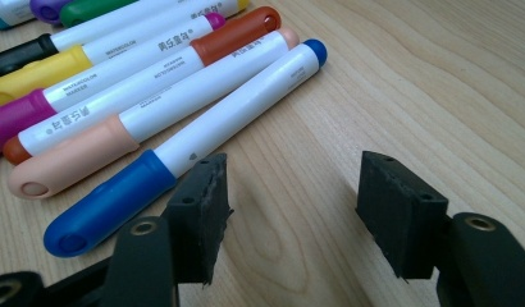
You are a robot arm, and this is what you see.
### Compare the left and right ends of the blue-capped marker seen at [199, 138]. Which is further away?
right

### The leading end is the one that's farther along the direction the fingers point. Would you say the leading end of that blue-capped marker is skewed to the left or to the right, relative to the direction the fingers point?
right

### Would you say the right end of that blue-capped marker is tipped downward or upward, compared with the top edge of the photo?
up

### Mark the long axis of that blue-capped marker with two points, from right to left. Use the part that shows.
[323, 44] and [51, 253]

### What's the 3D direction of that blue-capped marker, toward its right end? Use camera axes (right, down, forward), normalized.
(0.74, -0.63, 0.24)

